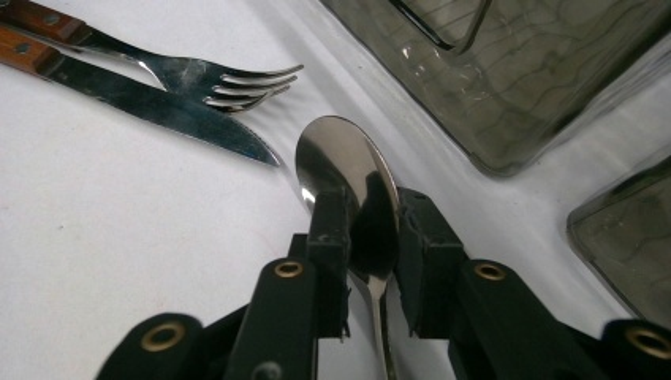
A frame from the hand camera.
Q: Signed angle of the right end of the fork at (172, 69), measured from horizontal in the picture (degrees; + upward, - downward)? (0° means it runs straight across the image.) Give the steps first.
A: Ends: right (290, 108); left (0, 9)
Result: -19
